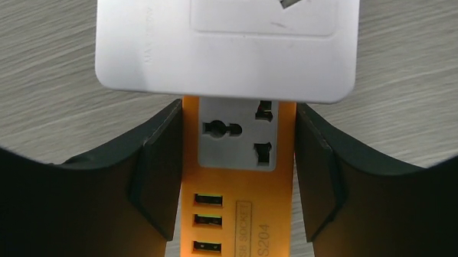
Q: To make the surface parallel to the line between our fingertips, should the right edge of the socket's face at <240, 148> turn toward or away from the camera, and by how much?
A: turn it away from the camera by 6°
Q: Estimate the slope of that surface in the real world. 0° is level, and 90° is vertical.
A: 5°
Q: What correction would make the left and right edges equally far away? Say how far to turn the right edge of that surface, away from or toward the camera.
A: turn it away from the camera by 7°
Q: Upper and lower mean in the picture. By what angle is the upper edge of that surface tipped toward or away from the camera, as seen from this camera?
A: toward by 17°
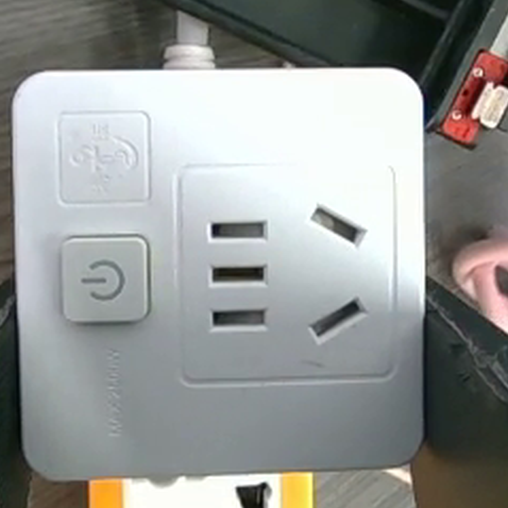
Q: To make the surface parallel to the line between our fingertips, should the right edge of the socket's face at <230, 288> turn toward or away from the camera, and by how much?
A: turn it toward the camera by 3°
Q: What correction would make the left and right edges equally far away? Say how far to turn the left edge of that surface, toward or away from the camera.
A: turn it away from the camera by 2°
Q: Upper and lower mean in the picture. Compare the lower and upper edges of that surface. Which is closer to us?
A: upper
